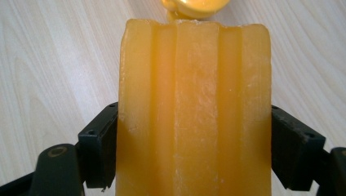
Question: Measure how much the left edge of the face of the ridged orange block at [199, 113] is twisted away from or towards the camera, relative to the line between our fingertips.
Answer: away by 1 degree

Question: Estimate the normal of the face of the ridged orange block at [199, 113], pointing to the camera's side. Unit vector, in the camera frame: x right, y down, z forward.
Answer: (-0.01, -0.06, -1.00)

